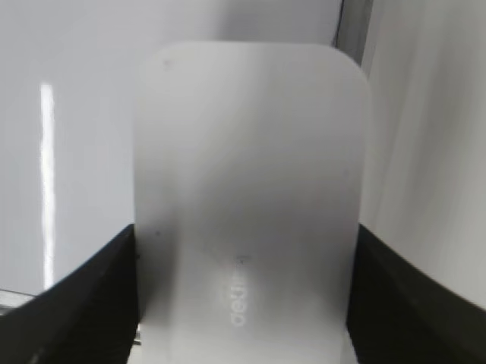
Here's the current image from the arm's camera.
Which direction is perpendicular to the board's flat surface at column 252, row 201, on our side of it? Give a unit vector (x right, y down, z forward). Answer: x=-0.05, y=0.25, z=-0.97
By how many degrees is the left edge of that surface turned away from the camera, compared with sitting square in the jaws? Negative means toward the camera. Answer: 4
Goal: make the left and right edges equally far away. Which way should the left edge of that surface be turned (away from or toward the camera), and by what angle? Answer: Turn it 1° toward the camera
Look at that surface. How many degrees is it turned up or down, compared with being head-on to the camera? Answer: 18° down
